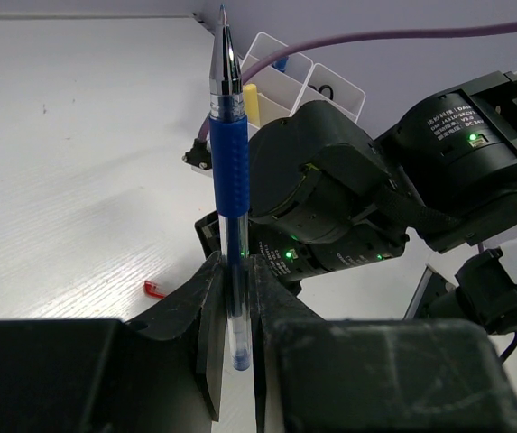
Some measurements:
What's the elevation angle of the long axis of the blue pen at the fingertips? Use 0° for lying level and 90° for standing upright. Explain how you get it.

Ends: upper column 223, row 4; lower column 240, row 370
Axis, lower to upper (right, down, forward): x=0.00, y=-0.82, z=-0.57
Up: x=0.42, y=-0.61, z=-0.67
Result: 62 degrees

